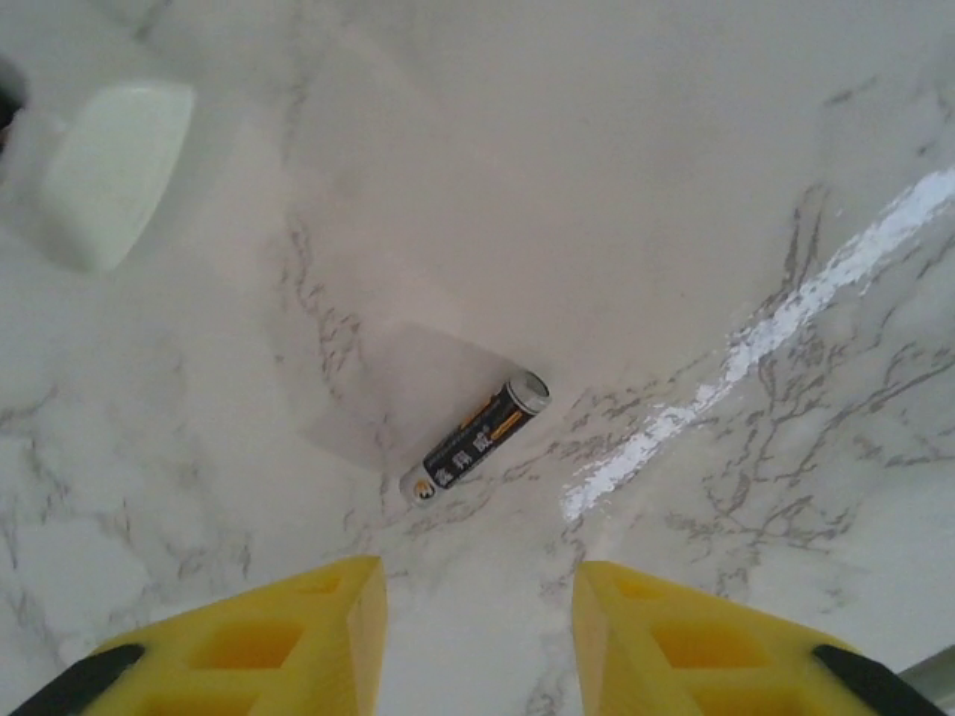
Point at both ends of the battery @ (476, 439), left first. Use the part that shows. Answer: (408, 499) and (542, 380)
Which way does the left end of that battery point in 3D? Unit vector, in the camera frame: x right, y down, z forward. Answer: [-0.65, 0.63, 0.42]
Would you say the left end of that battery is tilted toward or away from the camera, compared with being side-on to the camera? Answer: away
